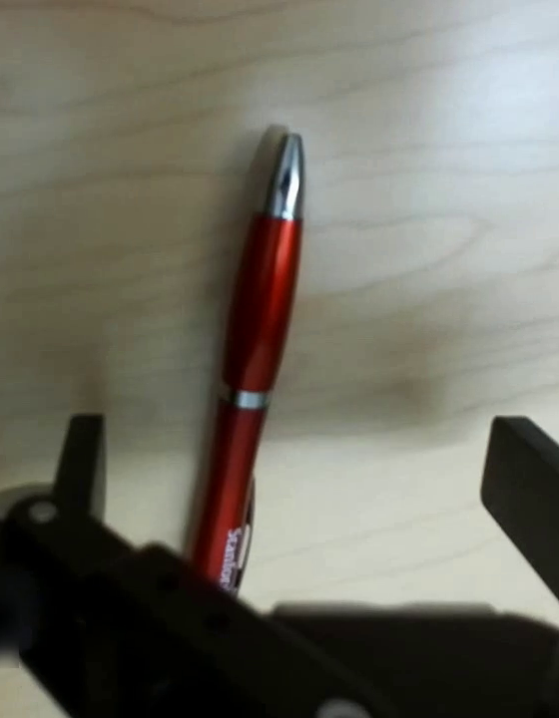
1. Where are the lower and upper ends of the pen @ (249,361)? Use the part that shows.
(208,585) and (291,133)
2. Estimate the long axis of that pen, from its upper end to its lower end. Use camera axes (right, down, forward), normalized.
(-0.18, 0.90, 0.40)
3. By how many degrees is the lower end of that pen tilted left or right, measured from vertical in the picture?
10° left
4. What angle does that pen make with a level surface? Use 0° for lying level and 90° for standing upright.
1°
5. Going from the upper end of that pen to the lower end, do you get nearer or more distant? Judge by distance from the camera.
more distant
